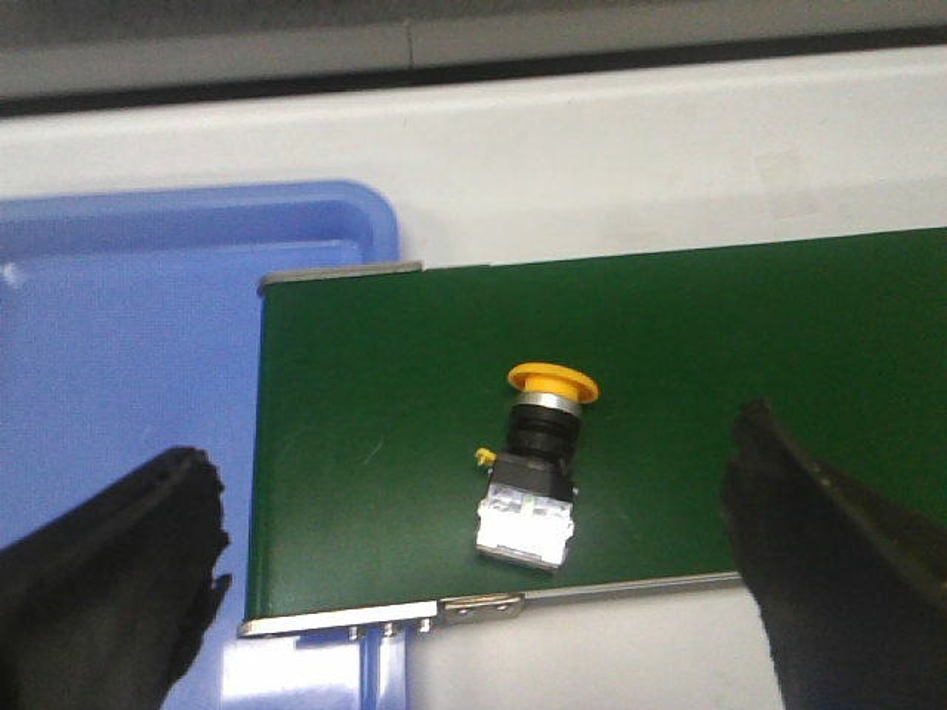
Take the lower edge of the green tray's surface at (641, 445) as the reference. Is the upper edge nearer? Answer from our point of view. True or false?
false

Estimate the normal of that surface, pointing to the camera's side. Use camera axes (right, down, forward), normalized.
(0.00, -0.36, -0.93)

